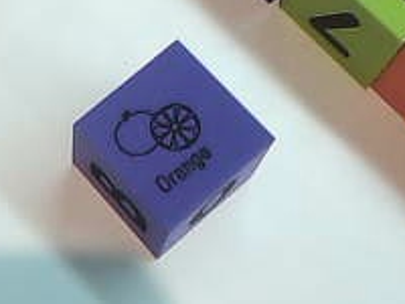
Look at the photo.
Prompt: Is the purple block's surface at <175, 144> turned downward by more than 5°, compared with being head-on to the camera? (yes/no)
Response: No

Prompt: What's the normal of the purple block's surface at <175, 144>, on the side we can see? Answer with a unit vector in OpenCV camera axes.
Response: [0.11, -0.27, -0.96]

